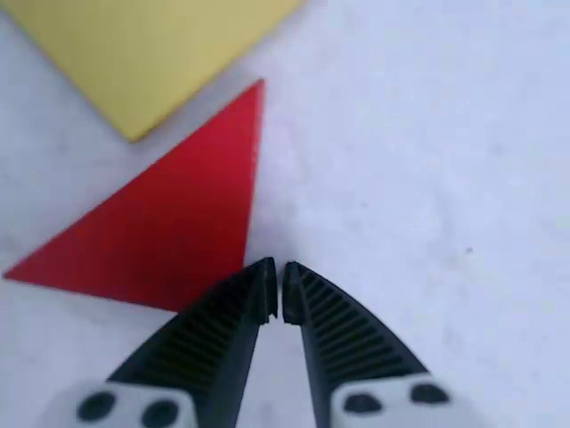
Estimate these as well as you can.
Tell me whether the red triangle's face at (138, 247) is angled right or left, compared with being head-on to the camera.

left

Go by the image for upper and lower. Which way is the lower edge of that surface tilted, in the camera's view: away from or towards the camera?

away

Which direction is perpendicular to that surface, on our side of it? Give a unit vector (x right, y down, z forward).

x=-0.08, y=0.34, z=-0.94

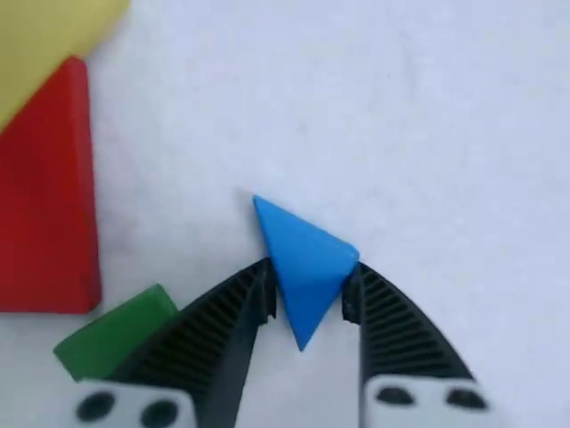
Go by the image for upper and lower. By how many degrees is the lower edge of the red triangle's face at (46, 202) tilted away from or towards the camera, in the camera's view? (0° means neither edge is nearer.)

14° away

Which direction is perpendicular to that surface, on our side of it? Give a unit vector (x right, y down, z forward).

x=0.01, y=0.23, z=-0.97

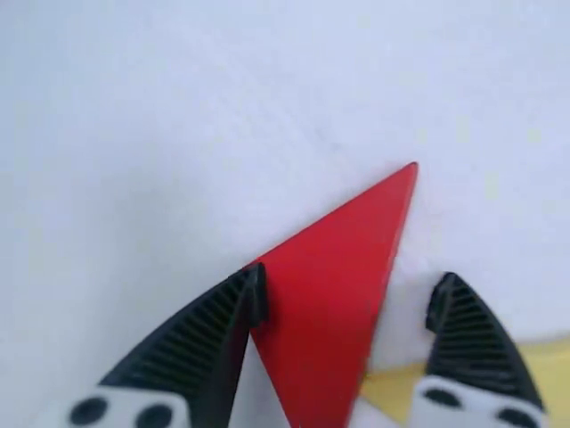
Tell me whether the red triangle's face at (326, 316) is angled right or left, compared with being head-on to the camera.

left

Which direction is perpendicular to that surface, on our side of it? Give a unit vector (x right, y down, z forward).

x=-0.41, y=0.07, z=-0.91

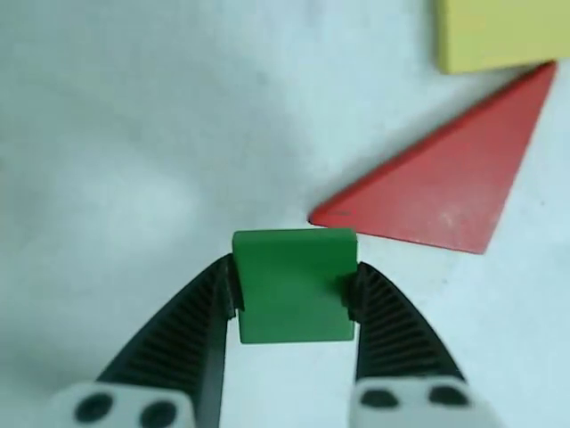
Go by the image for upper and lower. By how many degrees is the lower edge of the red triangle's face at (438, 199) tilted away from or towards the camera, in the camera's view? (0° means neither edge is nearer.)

26° away

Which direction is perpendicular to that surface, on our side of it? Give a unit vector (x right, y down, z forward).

x=0.01, y=0.45, z=-0.89

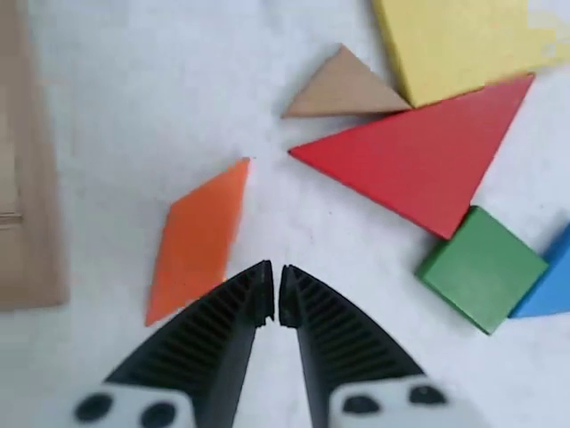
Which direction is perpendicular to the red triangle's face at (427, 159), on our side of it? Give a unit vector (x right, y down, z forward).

x=0.02, y=0.09, z=-1.00

